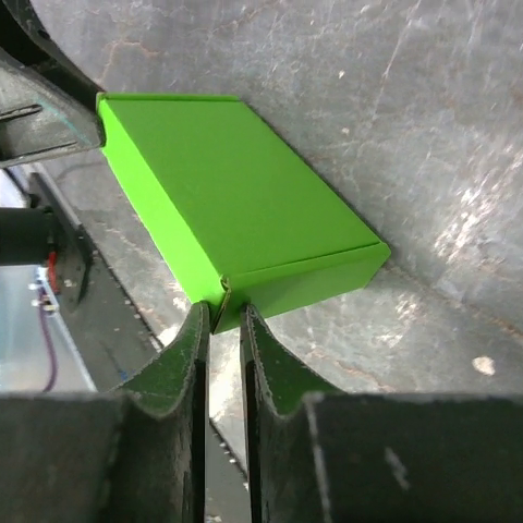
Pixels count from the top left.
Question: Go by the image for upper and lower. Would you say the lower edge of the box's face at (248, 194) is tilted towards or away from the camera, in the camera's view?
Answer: Towards the camera

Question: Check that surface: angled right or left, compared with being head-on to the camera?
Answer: Right

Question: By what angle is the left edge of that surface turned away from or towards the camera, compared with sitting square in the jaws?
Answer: 15° towards the camera

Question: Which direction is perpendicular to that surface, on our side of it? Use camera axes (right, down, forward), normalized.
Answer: x=0.31, y=-0.69, z=-0.66

